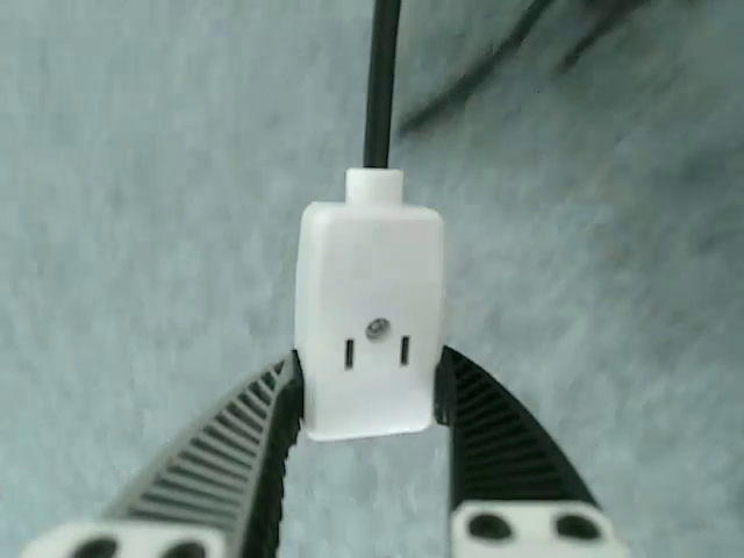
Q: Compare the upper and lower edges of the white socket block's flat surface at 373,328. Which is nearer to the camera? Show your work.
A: Normal (right, down, forward): (0.20, 0.12, -0.97)
Result: the upper edge
